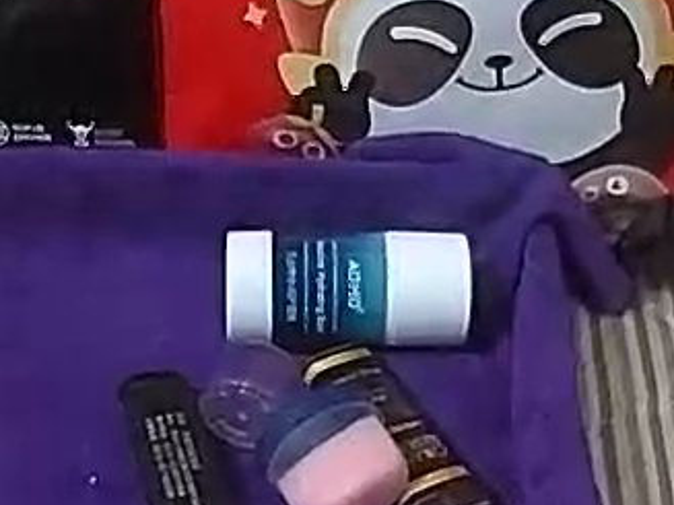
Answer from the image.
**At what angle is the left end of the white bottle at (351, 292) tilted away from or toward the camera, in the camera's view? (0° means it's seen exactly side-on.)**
5 deg toward

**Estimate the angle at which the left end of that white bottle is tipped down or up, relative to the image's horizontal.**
0 deg

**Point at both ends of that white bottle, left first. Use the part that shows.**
(221, 292) and (481, 294)

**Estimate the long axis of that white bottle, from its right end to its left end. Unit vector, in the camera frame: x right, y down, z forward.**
x=-1.00, y=-0.01, z=-0.07

